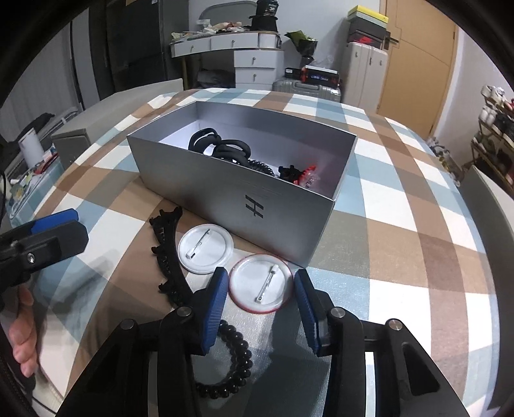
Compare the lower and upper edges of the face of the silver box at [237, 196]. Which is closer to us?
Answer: upper
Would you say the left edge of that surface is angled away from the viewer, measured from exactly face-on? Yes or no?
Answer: yes
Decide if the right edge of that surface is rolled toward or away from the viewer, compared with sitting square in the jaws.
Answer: toward
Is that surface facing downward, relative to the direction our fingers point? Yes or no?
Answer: yes
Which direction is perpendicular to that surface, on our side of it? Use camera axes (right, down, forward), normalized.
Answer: (-0.51, 0.61, -0.61)
